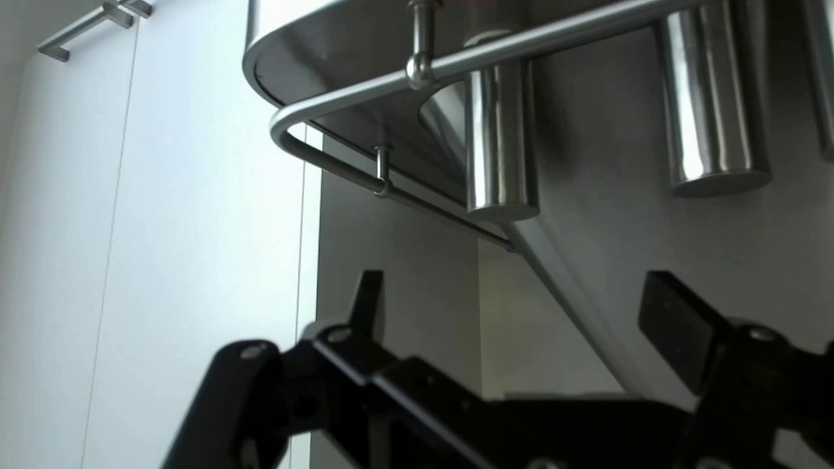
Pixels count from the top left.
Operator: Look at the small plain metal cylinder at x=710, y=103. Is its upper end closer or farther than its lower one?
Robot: Farther
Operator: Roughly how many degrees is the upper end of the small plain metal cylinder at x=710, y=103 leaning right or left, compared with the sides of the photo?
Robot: 6° left
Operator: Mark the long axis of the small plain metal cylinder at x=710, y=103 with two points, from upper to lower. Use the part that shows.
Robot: x=700, y=5 and x=719, y=195
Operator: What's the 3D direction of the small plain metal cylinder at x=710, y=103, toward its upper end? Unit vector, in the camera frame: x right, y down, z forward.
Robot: (0.03, -0.98, 0.21)
